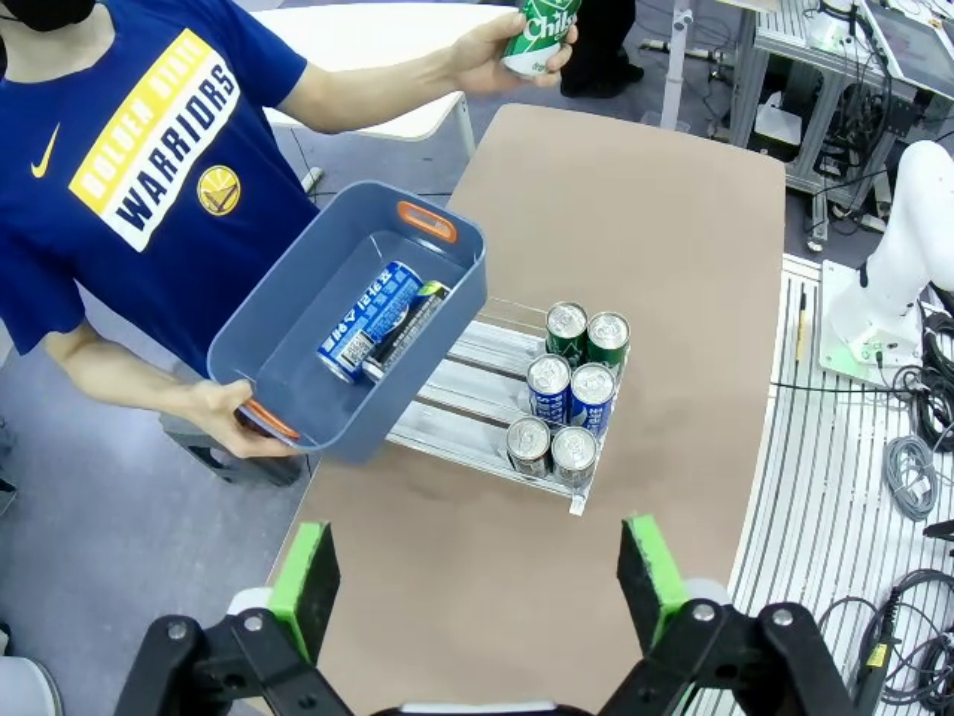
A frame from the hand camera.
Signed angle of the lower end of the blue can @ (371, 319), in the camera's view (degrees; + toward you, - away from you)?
8
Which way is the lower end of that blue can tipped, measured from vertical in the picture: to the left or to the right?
to the left
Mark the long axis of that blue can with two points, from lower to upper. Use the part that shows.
(330, 369) and (412, 270)
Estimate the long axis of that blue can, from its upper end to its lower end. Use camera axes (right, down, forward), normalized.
x=-0.61, y=0.77, z=-0.20
